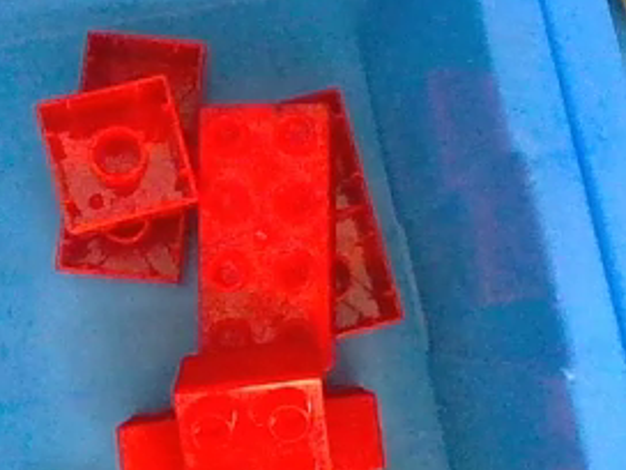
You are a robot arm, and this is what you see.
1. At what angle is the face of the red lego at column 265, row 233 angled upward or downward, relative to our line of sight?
6° up
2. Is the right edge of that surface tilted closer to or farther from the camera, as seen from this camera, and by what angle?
4° closer
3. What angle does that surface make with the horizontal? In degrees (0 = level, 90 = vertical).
4°
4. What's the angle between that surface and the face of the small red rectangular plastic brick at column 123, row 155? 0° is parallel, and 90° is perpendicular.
10°
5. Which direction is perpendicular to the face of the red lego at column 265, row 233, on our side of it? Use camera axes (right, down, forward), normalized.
(-0.02, -0.11, -0.99)
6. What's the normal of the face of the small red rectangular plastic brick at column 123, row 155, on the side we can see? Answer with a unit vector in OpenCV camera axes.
(0.10, 0.03, -0.99)
